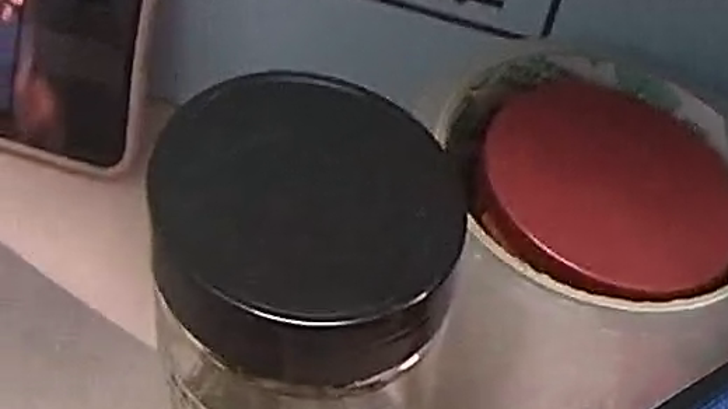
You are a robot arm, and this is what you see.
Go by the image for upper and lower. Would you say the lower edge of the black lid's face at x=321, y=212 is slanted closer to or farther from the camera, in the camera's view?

closer

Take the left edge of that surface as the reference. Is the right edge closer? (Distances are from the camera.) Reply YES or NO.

NO

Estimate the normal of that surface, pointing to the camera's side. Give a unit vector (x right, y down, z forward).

x=0.14, y=-0.70, z=-0.70

